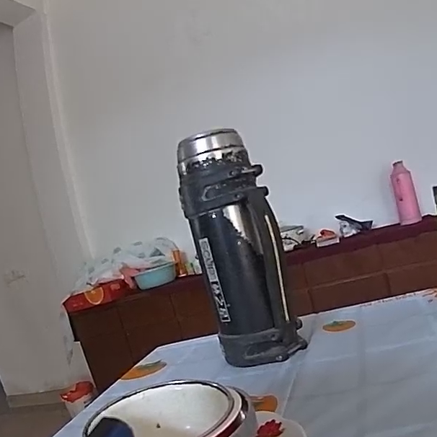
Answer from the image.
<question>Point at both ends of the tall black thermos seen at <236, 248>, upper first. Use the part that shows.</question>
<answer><209, 130> and <267, 365></answer>
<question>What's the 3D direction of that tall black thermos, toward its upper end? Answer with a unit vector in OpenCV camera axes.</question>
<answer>x=-0.24, y=-0.97, z=0.04</answer>
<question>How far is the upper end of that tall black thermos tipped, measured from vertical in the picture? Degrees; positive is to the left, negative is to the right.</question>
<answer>14</answer>
